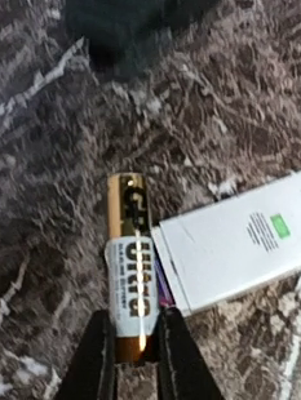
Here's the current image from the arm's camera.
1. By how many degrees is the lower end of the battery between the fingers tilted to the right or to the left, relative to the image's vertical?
right by 2 degrees
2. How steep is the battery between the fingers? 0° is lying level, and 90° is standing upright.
5 degrees
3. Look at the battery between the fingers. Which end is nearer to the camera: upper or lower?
lower
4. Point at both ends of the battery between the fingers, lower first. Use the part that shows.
<134, 363> and <128, 173>
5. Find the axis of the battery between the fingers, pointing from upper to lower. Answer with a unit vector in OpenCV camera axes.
x=0.05, y=0.94, z=-0.32
